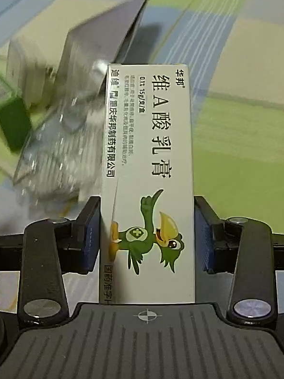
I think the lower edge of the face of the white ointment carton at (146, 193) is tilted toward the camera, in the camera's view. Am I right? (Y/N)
Y
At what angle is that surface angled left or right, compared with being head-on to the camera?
Left by 1 deg.
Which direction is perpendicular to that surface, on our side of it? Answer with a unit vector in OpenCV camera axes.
x=-0.03, y=-0.21, z=-0.98
